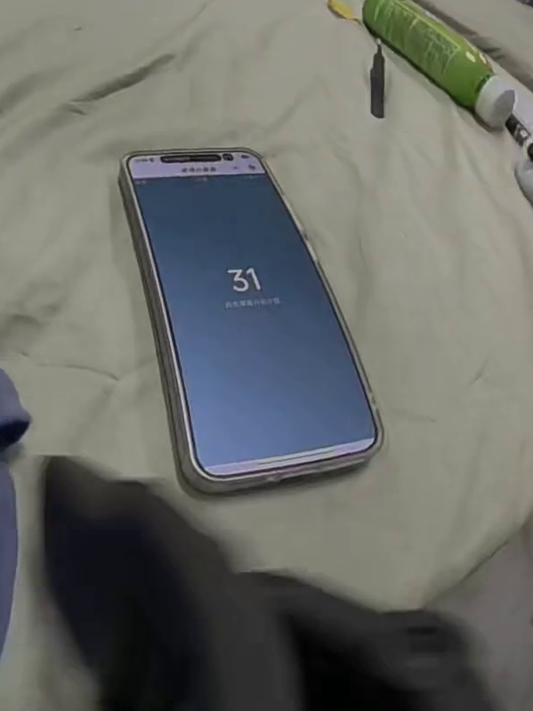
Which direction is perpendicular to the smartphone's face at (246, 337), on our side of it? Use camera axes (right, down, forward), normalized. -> (0.37, -0.51, -0.78)
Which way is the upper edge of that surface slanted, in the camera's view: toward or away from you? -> Away from me
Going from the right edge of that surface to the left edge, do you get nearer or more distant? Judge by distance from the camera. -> Nearer
